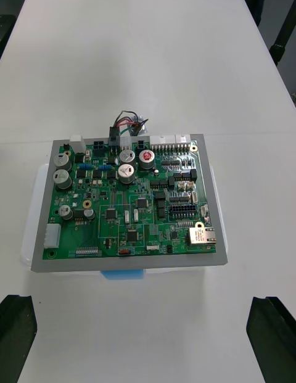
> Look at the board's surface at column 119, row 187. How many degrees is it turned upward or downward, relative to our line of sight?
28 degrees upward
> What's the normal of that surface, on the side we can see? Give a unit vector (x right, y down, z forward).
[-0.02, -0.45, -0.89]
